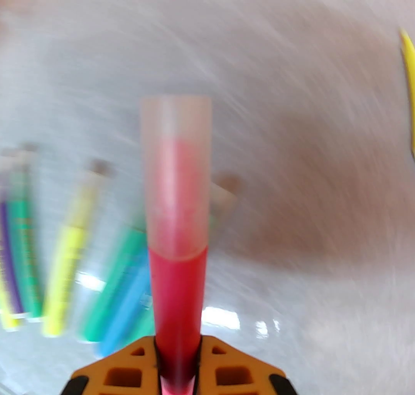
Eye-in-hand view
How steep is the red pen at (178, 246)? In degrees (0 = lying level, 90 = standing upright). 16°
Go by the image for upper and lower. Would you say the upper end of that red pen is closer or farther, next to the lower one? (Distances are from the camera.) closer
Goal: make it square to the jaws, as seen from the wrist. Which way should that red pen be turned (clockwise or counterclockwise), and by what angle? turn it clockwise by 1°
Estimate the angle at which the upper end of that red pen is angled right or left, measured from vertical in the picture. left by 1°
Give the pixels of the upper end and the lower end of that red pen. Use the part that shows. (175, 95) and (179, 394)
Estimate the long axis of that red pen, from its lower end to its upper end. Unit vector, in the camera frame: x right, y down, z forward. (0.03, -0.95, -0.31)
